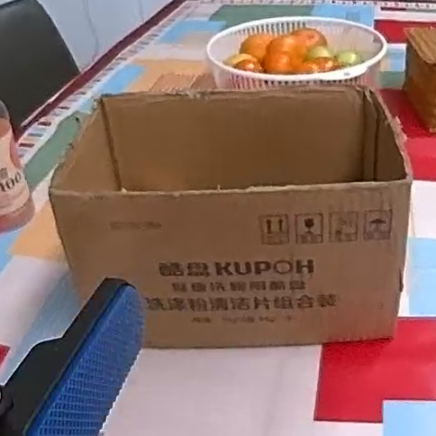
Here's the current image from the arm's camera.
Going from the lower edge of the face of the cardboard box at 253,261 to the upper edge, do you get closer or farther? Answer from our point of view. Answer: closer
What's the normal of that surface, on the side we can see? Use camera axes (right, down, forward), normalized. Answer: (-0.08, 0.63, -0.78)
